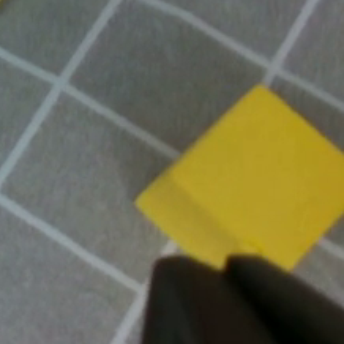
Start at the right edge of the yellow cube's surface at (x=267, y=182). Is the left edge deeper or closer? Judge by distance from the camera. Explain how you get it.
Normal (right, down, forward): [0.27, -0.25, -0.93]
Result: closer
